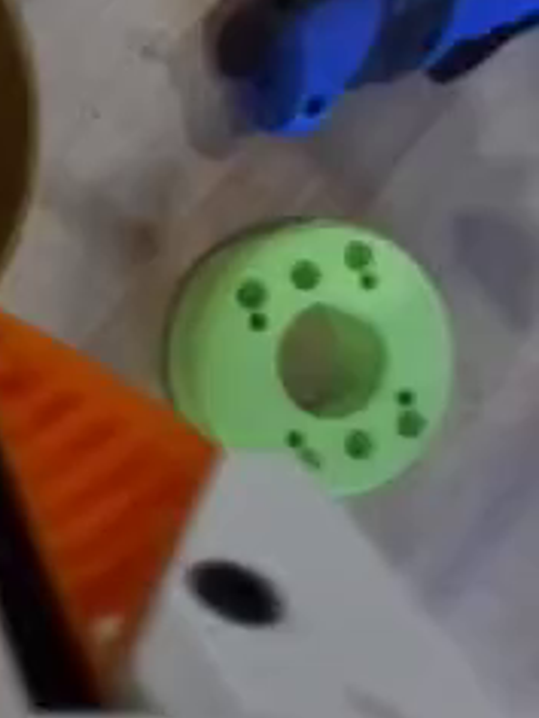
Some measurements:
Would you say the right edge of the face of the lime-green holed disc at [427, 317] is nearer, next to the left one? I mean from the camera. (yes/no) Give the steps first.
Normal (right, down, forward): [0.63, 0.02, -0.78]
Result: No.
